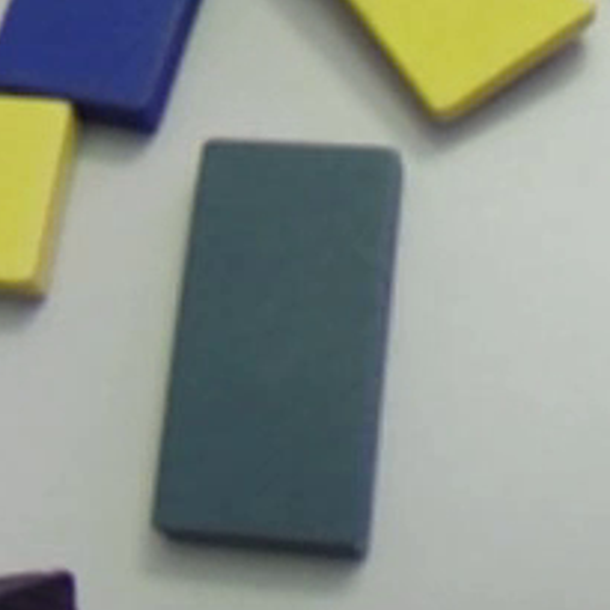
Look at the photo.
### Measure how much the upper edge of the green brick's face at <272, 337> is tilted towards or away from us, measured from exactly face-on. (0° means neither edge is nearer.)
away from us by 15°

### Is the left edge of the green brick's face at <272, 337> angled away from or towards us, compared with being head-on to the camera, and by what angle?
away from us by 5°

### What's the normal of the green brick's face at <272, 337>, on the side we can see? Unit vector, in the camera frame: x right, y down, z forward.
(-0.07, -0.29, -0.96)

